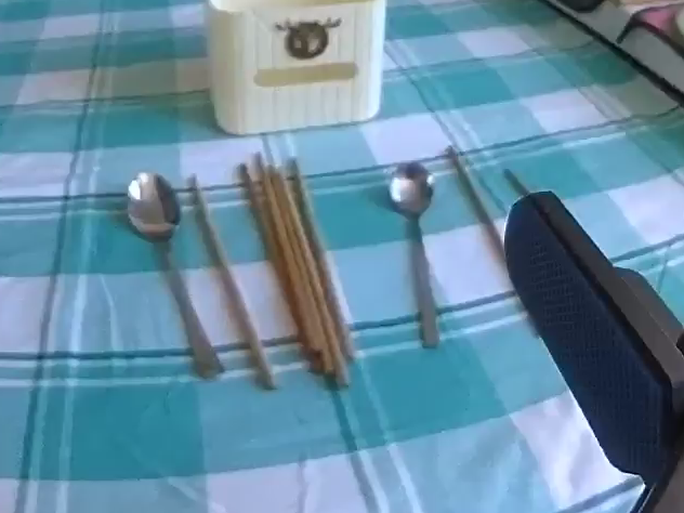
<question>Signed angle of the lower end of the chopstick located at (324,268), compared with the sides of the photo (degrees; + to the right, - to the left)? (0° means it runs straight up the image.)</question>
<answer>17</answer>
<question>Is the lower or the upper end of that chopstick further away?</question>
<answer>The upper end.</answer>
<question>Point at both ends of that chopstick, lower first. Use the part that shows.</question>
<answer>(357,378) and (290,158)</answer>
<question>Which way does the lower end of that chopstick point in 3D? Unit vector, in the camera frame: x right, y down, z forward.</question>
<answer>[0.23, 0.65, -0.73]</answer>
